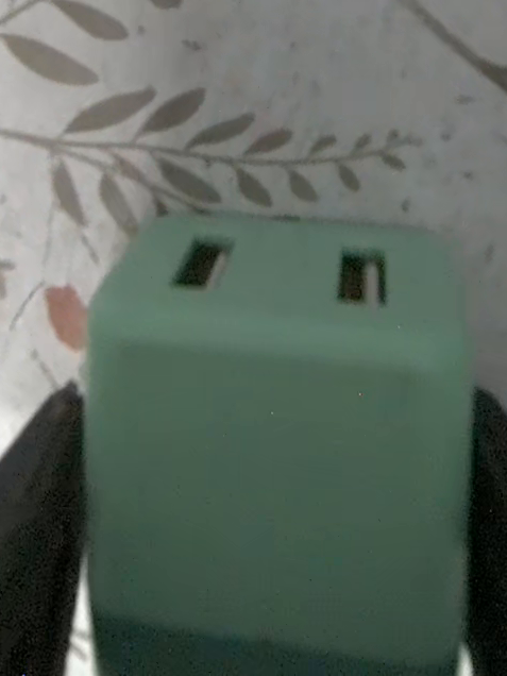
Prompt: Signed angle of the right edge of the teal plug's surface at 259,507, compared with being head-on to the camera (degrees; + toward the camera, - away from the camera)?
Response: 8

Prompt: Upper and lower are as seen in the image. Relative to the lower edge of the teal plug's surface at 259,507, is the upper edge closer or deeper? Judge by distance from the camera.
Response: Closer

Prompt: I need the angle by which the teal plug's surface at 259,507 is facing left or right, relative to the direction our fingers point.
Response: 6° left

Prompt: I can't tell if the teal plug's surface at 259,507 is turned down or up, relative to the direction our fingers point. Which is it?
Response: Up

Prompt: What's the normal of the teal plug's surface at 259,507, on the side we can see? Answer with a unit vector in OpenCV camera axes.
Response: (-0.11, 0.49, -0.87)

